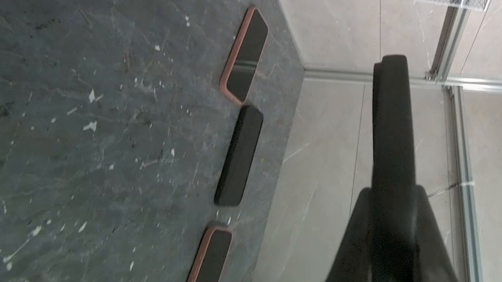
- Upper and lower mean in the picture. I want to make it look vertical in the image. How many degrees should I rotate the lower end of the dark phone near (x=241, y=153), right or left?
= turn it right by 16 degrees
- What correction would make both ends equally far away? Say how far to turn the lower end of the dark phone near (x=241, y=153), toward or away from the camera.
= turn it away from the camera by 5 degrees
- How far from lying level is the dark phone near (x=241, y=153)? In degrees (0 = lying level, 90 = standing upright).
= 1 degree
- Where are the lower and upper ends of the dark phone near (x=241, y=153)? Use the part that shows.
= (x=226, y=206) and (x=255, y=106)
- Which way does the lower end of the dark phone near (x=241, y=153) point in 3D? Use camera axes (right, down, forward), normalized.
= (-0.21, 0.97, -0.11)
